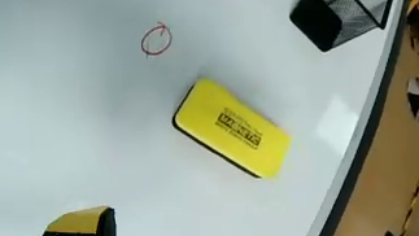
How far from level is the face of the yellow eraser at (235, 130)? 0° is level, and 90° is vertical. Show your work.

Normal (right, down, forward): (0.31, -0.13, -0.94)
Up: (0.32, -0.14, -0.94)
Result: 1°

